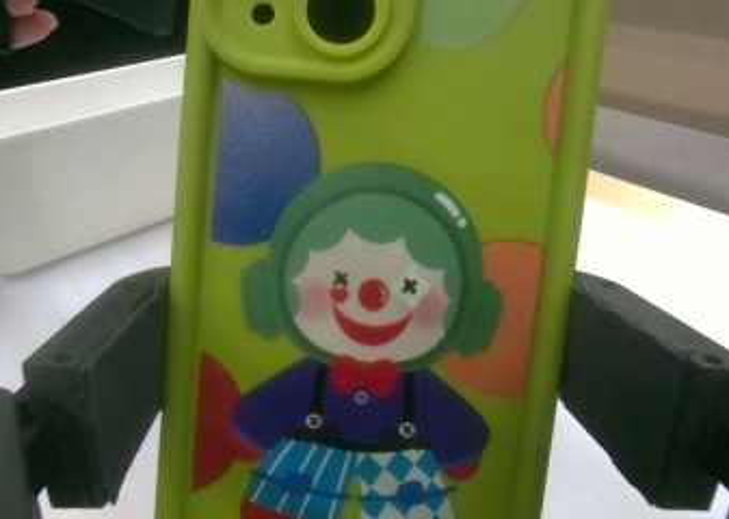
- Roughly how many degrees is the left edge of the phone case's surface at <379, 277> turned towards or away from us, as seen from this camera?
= 6 degrees towards us
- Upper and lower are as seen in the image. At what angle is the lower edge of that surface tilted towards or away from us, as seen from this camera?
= 8 degrees away from us
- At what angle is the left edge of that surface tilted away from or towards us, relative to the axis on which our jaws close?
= 2 degrees away from us
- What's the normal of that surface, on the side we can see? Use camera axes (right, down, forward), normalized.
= x=0.08, y=0.10, z=-0.99
